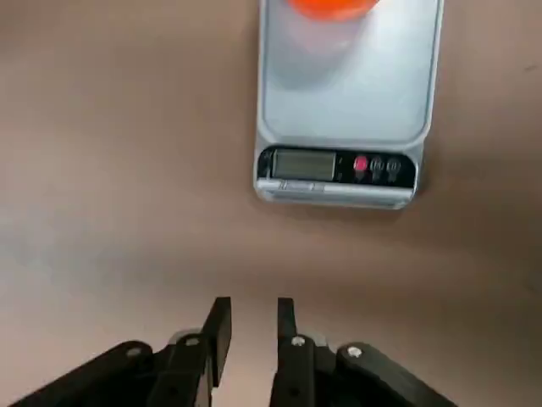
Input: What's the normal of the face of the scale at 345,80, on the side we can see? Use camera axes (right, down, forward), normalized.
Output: x=-0.07, y=0.15, z=-0.99
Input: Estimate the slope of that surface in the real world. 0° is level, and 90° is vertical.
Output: 1 deg
